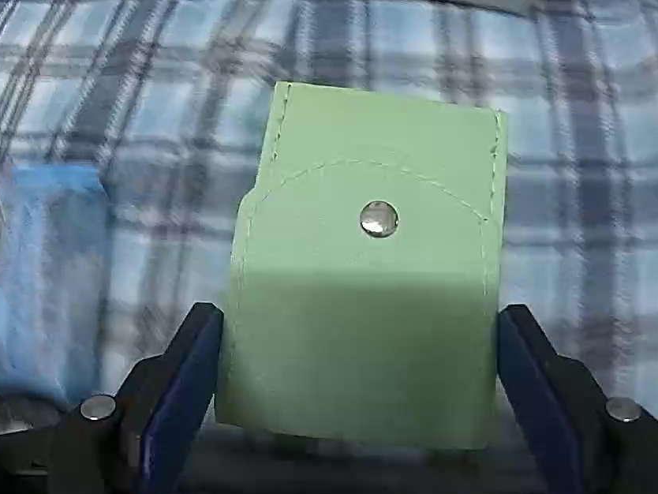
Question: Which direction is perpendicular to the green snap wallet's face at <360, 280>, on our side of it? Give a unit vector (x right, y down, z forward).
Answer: [-0.03, -0.24, -0.97]

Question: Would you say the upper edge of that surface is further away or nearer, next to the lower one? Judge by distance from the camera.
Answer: Further away.

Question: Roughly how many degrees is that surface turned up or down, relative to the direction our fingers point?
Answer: 36° up.

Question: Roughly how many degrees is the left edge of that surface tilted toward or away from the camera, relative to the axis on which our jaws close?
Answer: 1° toward the camera.

